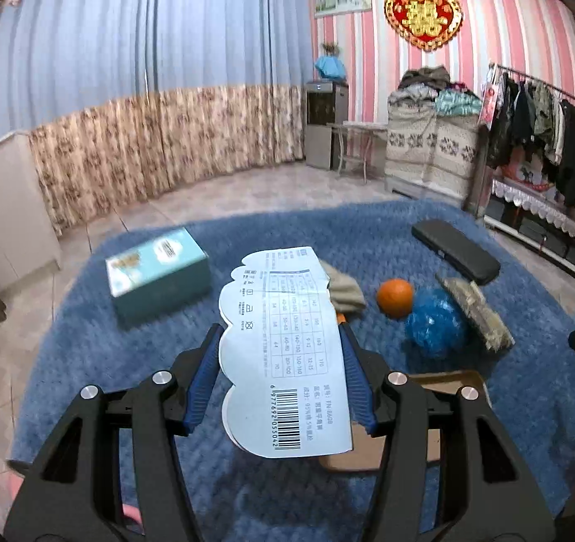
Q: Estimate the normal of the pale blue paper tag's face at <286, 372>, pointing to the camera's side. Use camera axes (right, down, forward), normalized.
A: x=-0.07, y=-0.57, z=-0.82
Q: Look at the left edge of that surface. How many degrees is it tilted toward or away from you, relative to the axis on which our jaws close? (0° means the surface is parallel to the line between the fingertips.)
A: 7 degrees away
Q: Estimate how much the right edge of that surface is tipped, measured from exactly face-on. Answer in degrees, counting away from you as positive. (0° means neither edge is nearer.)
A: -4
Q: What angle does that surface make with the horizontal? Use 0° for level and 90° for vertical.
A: 18 degrees
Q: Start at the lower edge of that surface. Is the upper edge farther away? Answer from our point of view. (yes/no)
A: yes
